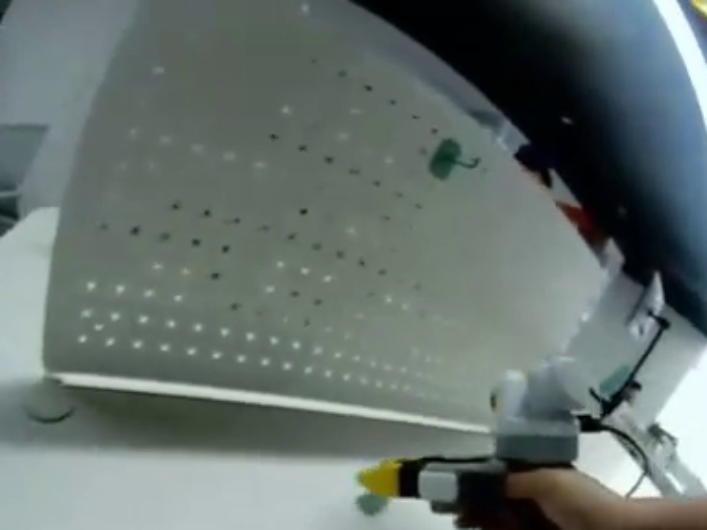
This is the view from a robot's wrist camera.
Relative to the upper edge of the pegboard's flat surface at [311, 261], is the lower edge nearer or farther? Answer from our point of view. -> farther
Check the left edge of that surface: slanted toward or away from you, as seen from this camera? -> toward
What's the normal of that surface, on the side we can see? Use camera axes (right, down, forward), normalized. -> (0.44, 0.35, -0.83)
